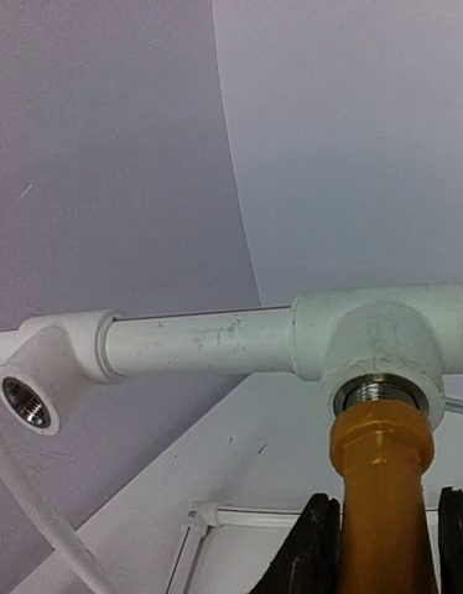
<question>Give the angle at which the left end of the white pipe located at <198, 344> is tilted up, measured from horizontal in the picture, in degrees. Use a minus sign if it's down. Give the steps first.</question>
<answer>Ends: left <105, 348>; right <292, 340>
Result: -2</answer>
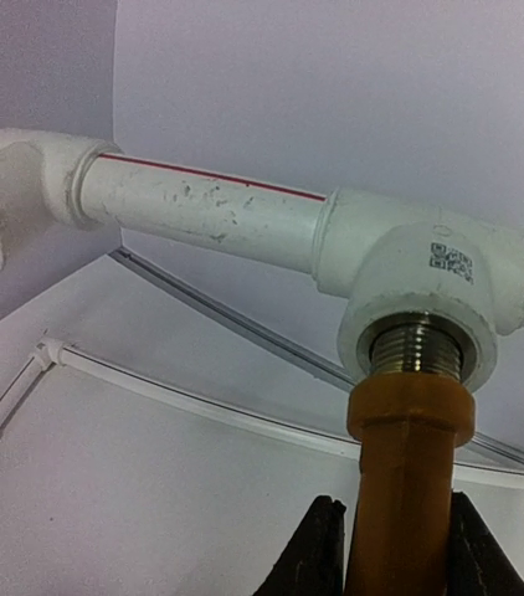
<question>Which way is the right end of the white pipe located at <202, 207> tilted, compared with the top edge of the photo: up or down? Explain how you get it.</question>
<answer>Ends: right <319, 239>; left <84, 178>
Result: down</answer>
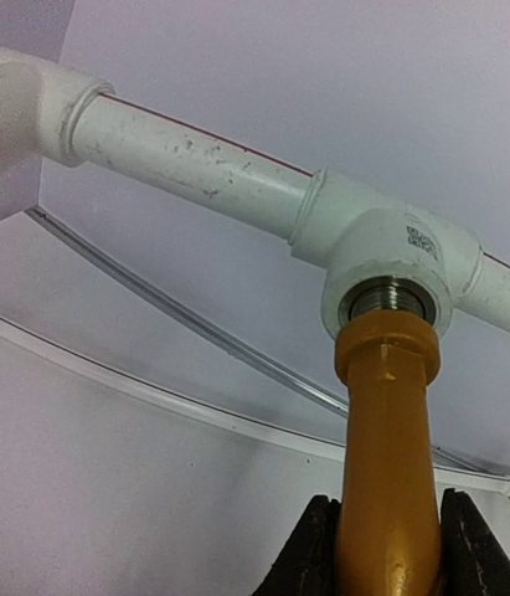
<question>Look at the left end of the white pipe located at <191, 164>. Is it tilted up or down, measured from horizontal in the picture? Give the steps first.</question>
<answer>Ends: left <79, 120>; right <301, 210>
Result: up</answer>
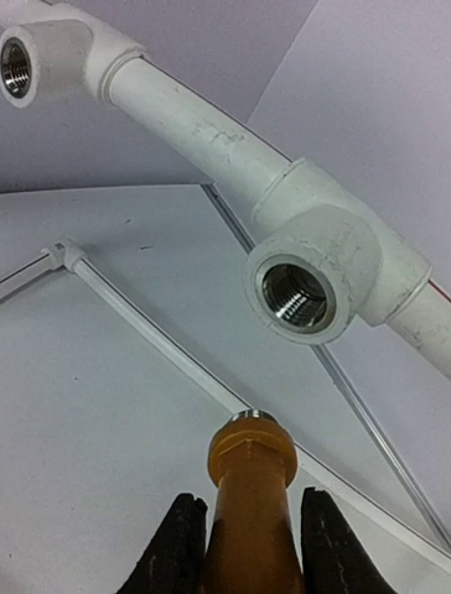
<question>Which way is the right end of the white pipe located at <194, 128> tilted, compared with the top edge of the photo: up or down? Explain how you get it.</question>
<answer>Ends: right <268, 189>; left <118, 69>
Result: down</answer>
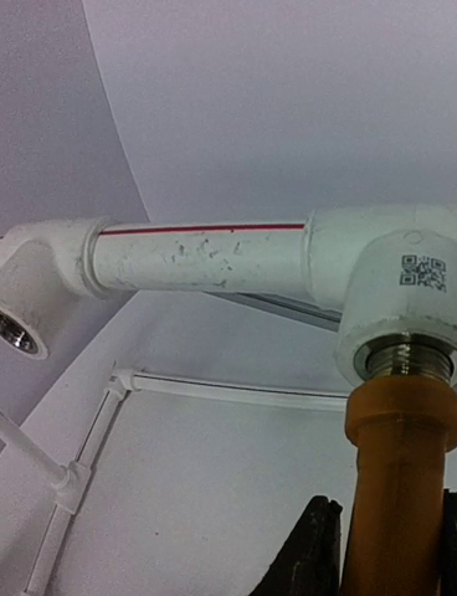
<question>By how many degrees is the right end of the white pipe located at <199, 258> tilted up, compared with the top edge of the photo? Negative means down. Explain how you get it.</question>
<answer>Ends: right <305, 259>; left <92, 259>
Result: 0</answer>
